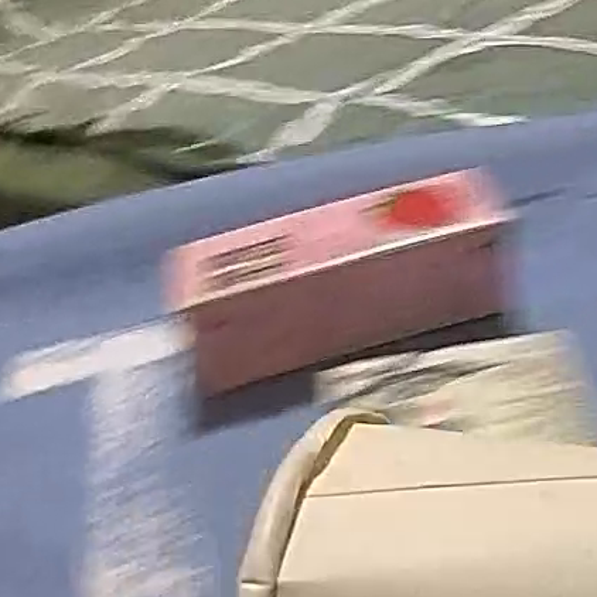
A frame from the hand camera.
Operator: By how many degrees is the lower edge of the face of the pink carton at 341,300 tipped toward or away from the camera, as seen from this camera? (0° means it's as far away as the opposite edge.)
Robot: away from the camera by 25°
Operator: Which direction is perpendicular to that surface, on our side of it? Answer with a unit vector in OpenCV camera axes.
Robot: [0.08, 0.42, -0.91]
